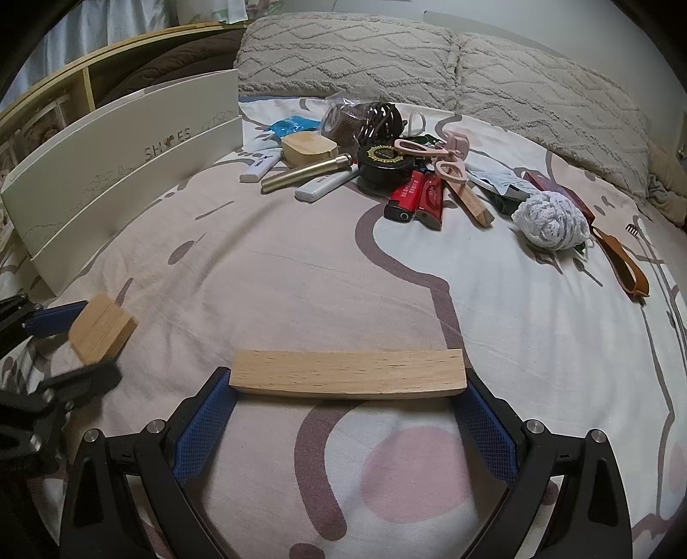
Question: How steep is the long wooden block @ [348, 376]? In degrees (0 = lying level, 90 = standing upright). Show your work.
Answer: Ends: left [229, 370]; right [466, 371]
Axis, right to left (right, down, forward): x=-1.00, y=0.03, z=0.10
Up: x=0.00, y=-0.67, z=-0.74
Result: 5 deg

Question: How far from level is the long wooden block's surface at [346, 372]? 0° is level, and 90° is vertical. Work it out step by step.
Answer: Normal (right, down, forward): x=-0.09, y=-0.63, z=-0.77
Up: x=0.00, y=-0.67, z=-0.74
Result: 6 deg

